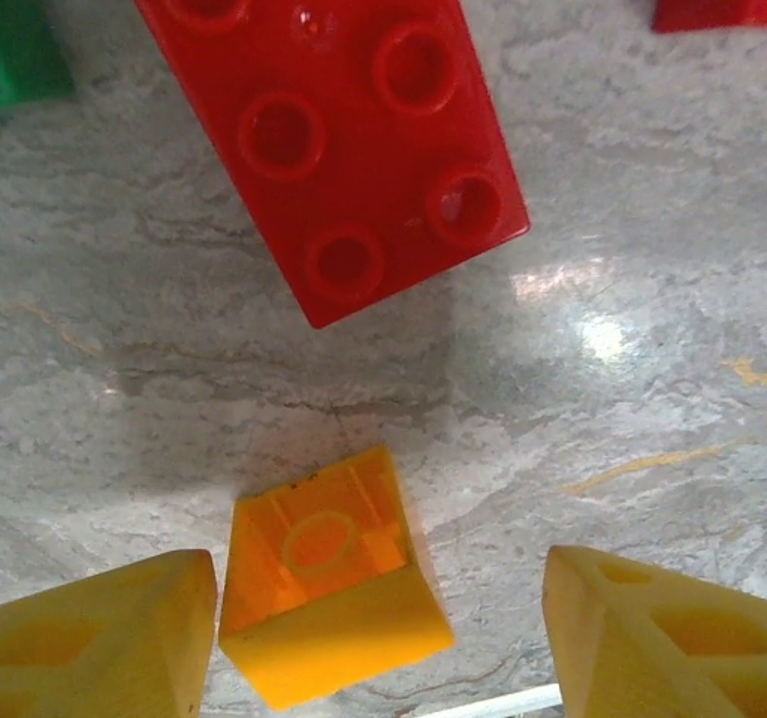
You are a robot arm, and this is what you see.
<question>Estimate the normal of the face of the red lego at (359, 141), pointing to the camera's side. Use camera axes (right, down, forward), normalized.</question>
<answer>(0.14, 0.41, -0.90)</answer>
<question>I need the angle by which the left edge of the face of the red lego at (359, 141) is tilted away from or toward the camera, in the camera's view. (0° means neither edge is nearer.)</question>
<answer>6 degrees toward</answer>
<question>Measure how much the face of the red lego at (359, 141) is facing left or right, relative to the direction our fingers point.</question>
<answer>7 degrees right</answer>
